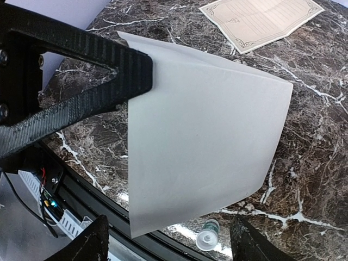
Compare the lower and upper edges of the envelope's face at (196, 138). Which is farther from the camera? The lower edge.
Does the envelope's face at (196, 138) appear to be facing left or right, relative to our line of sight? Right.
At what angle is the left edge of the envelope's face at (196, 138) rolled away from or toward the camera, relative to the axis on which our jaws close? Toward the camera by 26°.
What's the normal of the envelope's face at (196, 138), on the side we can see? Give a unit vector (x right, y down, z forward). x=0.45, y=0.28, z=-0.84
